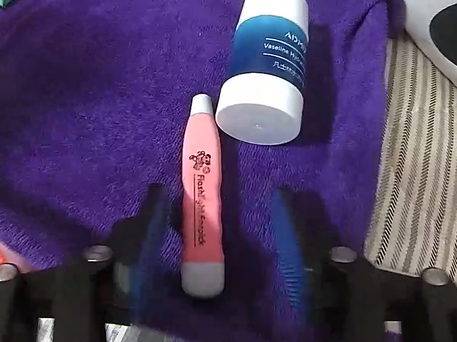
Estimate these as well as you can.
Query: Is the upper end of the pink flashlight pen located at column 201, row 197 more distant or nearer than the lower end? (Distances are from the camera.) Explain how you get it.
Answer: Ends: upper column 203, row 95; lower column 201, row 298
Axis, lower to upper (right, down, forward): (-0.02, -0.94, 0.33)
Result: More distant.
